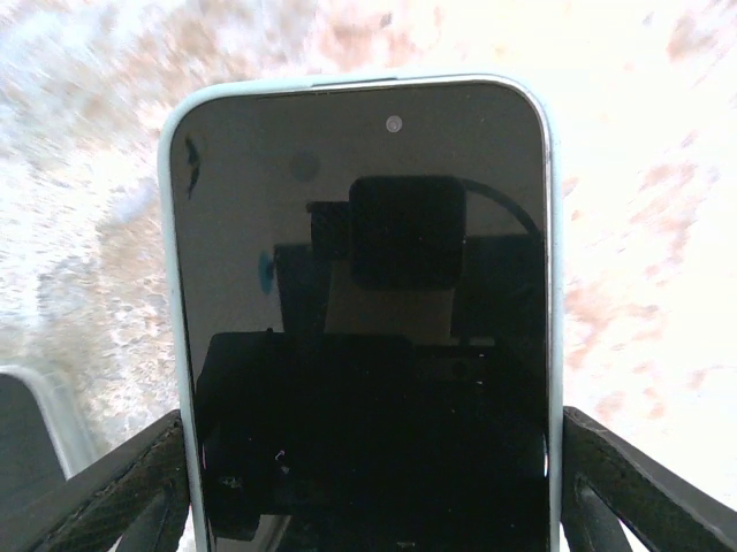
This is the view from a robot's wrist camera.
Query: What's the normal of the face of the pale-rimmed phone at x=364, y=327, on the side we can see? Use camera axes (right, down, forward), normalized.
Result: (-0.02, 0.09, -1.00)
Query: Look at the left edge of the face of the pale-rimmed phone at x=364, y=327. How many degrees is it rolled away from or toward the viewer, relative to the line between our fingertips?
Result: Away from the viewer by 1 deg.
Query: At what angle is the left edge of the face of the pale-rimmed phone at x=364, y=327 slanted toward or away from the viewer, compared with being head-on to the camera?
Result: Away from the viewer by 1 deg.
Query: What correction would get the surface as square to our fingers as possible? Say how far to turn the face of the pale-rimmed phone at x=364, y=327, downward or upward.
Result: Turn it downward by 22 deg.
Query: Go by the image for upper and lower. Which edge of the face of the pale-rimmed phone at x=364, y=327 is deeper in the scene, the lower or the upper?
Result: The lower edge.
